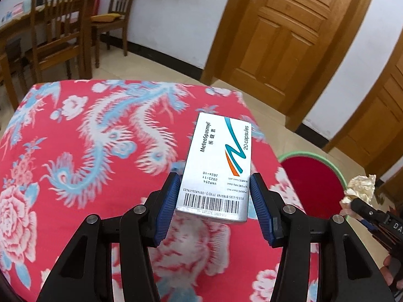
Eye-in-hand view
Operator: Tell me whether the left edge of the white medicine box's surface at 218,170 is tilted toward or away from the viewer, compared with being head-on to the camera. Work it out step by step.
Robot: Normal (right, down, forward): [0.07, -0.48, -0.87]
Result: toward
